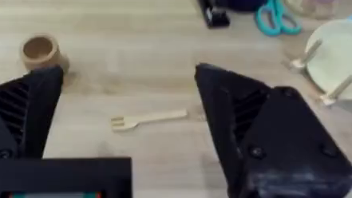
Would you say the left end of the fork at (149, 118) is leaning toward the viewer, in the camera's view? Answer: yes
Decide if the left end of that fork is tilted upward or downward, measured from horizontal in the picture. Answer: downward
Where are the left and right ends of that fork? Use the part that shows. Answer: (111, 125) and (187, 112)
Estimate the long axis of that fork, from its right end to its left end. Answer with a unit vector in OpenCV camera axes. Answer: [-0.95, 0.17, -0.24]
